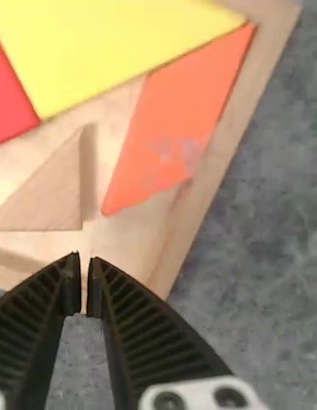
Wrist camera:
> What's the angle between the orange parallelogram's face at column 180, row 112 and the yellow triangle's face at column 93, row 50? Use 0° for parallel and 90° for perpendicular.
3 degrees
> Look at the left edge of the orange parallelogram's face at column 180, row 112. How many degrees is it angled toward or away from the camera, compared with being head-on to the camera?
toward by 12 degrees
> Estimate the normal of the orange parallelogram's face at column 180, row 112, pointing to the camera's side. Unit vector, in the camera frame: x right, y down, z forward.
[0.16, 0.34, -0.93]
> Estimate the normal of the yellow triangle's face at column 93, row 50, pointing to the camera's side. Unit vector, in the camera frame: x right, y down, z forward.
[0.21, 0.32, -0.92]
